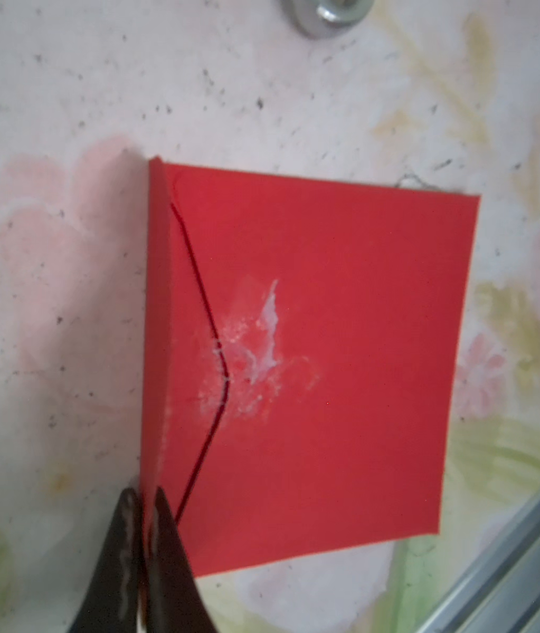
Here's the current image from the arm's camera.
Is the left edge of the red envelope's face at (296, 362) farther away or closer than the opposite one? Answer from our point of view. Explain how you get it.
Normal (right, down, forward): (0.58, 0.13, -0.81)
Result: Closer
